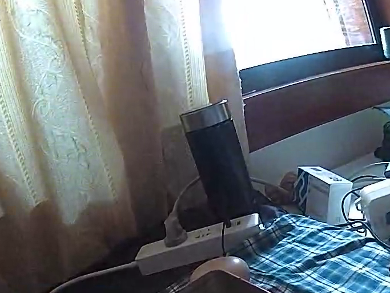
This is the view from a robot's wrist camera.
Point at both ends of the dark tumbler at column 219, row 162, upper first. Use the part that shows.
column 203, row 106 and column 237, row 217

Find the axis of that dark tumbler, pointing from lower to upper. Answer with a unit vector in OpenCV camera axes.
(-0.31, -0.94, -0.13)

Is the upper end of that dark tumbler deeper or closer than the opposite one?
Closer

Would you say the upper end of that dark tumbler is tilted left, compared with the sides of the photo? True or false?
True

